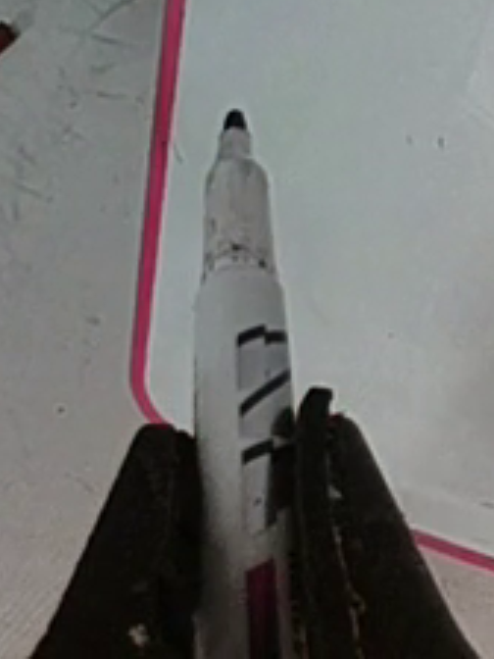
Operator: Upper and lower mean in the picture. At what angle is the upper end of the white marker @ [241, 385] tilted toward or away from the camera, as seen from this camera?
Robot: 41° away from the camera
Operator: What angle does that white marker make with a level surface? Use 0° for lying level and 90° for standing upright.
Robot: 23°
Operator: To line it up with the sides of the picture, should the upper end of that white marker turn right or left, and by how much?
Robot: Turn it 2° right
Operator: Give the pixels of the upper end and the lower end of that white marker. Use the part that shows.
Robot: [233, 113] and [250, 658]
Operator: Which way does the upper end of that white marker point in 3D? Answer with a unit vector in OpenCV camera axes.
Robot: [-0.03, -0.76, 0.65]
